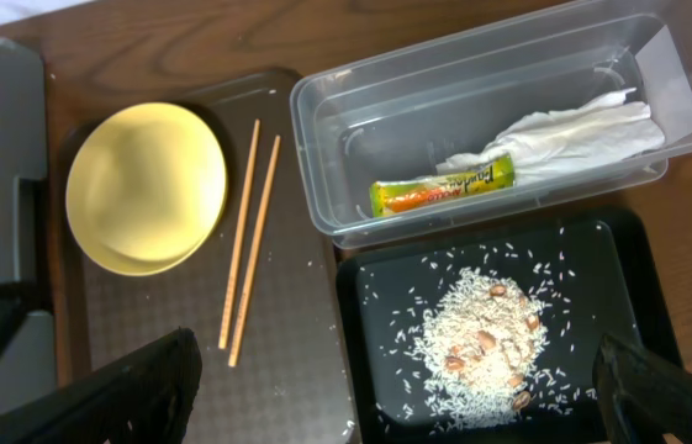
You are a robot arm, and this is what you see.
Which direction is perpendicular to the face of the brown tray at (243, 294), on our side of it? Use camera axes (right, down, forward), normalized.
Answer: [-0.25, -0.13, -0.96]
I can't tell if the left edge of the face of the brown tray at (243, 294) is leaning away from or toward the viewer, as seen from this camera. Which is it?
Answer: Away from the viewer
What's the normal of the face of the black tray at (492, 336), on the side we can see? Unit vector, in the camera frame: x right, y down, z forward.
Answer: [-0.25, -0.15, -0.96]
